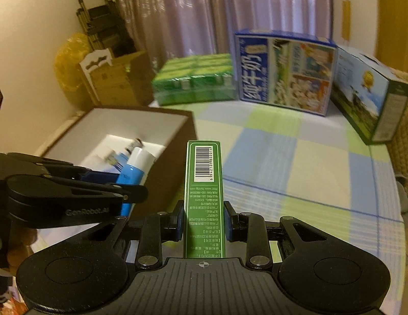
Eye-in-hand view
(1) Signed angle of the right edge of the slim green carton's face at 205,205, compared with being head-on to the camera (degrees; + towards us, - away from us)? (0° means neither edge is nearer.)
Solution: 1
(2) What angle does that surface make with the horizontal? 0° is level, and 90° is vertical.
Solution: 12°
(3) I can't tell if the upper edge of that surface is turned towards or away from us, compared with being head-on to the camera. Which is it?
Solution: away
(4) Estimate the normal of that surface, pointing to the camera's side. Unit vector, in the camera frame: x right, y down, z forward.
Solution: x=-0.01, y=-0.57, z=-0.82
